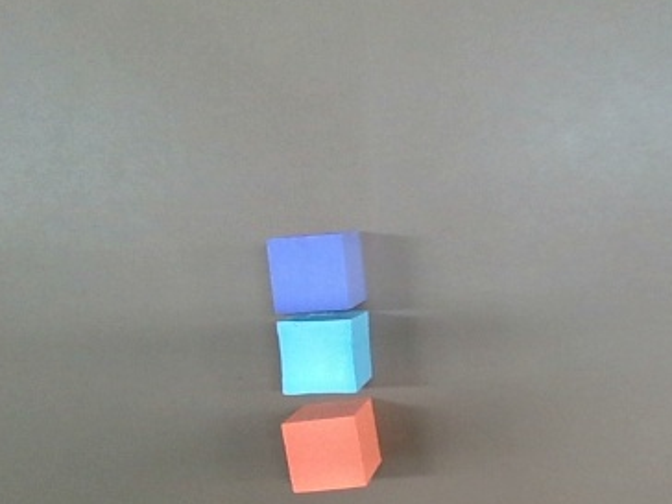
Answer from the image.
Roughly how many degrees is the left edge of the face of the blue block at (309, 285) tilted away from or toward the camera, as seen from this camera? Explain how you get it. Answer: Normal (right, down, forward): (-0.21, 0.29, -0.93)
Result: 15° away from the camera
